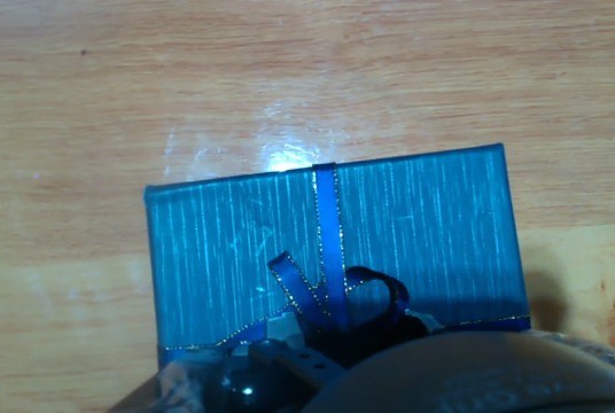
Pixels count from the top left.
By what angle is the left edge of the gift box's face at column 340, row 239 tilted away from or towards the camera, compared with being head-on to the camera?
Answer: Towards by 4°
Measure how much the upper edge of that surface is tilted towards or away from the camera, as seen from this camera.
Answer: 0°
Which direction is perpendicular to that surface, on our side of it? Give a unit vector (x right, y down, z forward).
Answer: (0.00, -0.06, -1.00)
